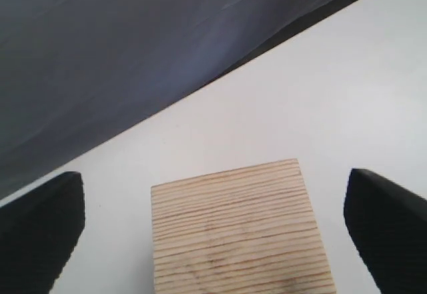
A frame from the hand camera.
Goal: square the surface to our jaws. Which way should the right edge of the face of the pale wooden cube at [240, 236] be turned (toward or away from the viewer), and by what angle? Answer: turn it 11 deg away from the viewer
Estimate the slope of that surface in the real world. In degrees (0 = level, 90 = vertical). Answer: 2 deg
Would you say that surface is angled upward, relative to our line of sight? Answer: yes
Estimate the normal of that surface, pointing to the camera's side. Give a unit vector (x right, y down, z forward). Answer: (-0.18, -0.41, -0.89)
